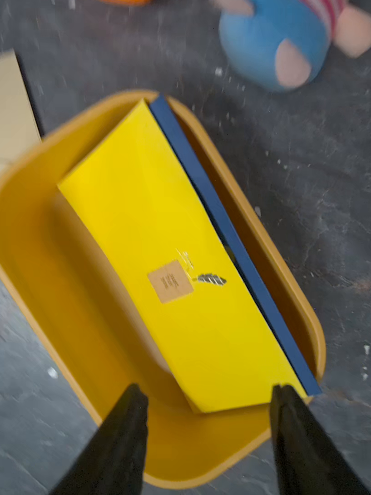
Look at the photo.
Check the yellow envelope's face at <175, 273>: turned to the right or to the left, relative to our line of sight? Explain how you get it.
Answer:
Normal (right, down, forward): x=-0.50, y=0.38, z=-0.78
Result: left
